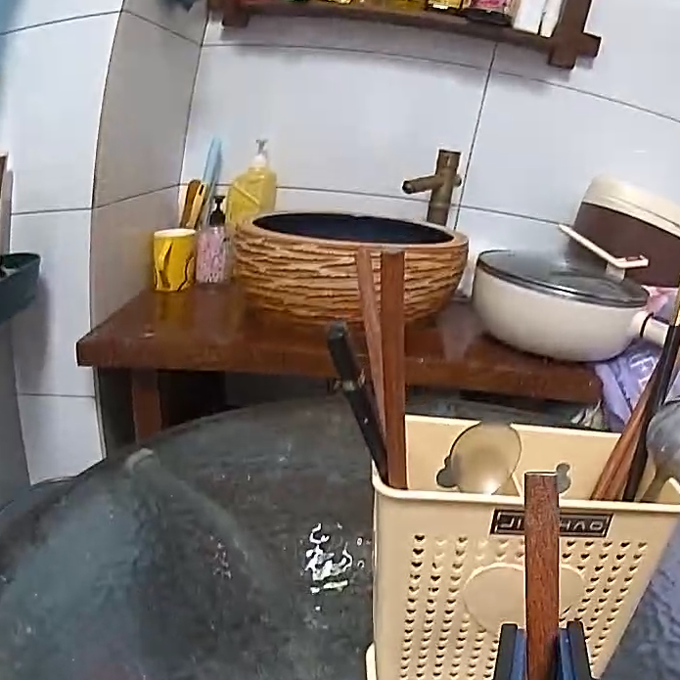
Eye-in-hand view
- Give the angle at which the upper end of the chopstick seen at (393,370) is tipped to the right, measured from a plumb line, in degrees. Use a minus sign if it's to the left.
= -8
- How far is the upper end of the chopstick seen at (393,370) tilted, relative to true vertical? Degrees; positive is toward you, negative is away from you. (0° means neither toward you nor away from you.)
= 8
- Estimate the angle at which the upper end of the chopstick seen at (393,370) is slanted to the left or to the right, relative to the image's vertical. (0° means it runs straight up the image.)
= 1 degree left
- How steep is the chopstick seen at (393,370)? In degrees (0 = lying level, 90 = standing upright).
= 79 degrees
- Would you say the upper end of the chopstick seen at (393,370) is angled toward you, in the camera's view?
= Yes
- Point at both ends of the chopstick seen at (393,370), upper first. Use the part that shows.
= (392,252) and (398,489)
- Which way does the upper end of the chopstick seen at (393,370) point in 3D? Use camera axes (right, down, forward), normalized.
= x=-0.07, y=-0.90, z=-0.43
